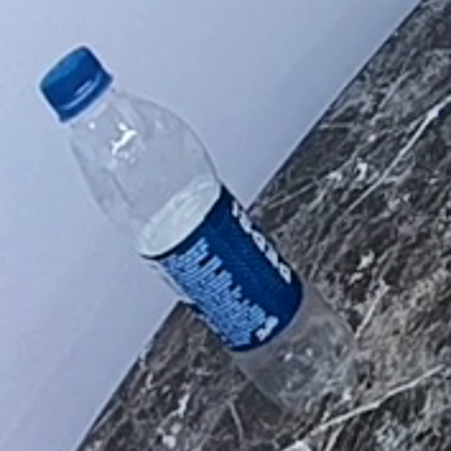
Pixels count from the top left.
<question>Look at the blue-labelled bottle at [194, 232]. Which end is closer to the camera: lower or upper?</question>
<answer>Upper</answer>
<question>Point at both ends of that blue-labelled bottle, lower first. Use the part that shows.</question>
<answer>[341, 392] and [59, 62]</answer>
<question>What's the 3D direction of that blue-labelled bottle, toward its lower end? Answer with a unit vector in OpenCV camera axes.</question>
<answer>x=0.61, y=0.70, z=0.36</answer>
